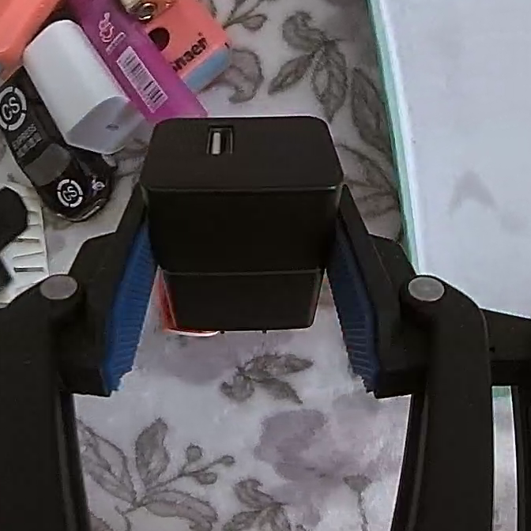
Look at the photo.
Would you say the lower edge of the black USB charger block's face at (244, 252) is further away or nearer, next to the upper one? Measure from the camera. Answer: Further away.
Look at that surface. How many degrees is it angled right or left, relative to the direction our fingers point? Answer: Left by 2°.
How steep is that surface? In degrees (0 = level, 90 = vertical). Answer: 36°.
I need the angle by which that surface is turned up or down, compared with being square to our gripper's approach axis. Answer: Down by 3°.
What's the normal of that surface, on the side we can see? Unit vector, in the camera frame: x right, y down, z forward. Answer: [0.02, 0.66, -0.75]
